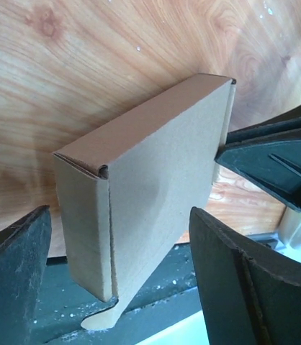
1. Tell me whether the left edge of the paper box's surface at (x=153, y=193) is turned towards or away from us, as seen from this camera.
towards
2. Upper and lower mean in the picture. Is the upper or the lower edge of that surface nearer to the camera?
upper
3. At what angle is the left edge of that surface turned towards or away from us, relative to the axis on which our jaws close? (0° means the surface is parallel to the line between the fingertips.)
towards by 53°
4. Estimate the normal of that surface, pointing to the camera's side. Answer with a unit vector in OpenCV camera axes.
x=0.84, y=0.30, z=-0.44
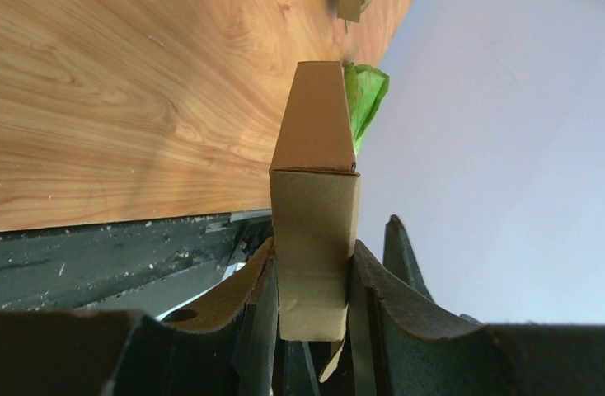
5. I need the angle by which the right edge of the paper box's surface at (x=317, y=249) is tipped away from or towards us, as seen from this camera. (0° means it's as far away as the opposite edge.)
0°
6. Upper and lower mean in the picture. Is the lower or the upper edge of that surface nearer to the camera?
upper
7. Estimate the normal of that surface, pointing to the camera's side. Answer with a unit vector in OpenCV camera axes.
x=-0.03, y=0.54, z=-0.84
